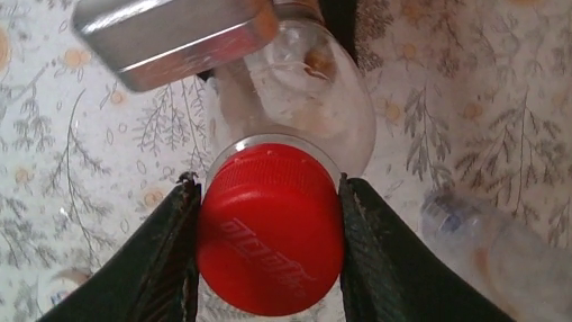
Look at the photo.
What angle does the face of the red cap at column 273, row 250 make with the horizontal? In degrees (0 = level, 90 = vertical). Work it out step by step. Normal (right, down, forward): x=-0.05, y=0.45, z=-0.89
Up: x=0.11, y=0.24, z=-0.96
Result: 16 deg.
